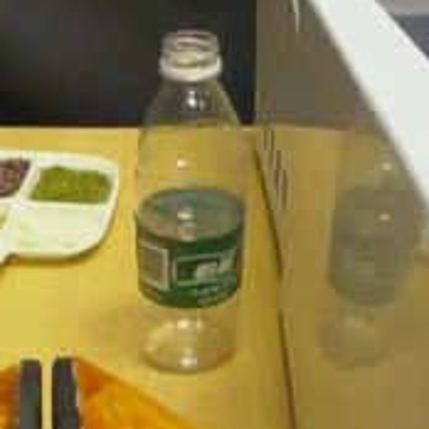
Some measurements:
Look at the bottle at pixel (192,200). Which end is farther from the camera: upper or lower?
The lower end.
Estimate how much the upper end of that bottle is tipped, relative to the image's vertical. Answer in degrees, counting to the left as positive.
0
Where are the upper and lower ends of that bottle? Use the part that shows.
(189,30) and (190,371)
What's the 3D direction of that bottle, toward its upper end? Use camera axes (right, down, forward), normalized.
(0.00, -0.90, -0.43)
